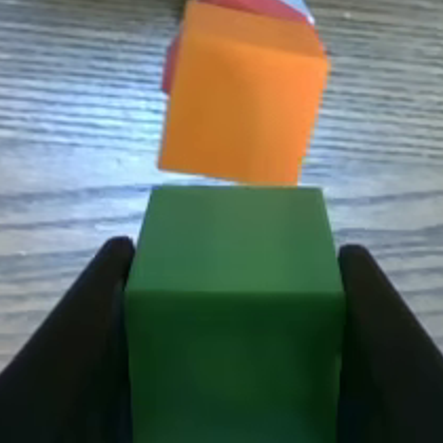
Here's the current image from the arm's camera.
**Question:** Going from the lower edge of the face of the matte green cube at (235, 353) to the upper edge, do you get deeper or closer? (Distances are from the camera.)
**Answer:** closer

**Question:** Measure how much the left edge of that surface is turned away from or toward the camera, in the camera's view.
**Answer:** 0°

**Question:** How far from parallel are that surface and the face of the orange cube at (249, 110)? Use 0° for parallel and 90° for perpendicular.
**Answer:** 3°

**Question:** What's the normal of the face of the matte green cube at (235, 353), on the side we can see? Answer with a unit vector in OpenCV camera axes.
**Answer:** (-0.01, 0.43, -0.90)

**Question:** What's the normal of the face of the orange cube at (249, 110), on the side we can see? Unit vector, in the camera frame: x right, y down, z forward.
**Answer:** (0.00, 0.47, -0.88)

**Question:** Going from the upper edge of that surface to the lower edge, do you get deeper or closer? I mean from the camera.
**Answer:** deeper

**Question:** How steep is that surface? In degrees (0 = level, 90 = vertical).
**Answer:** 3°

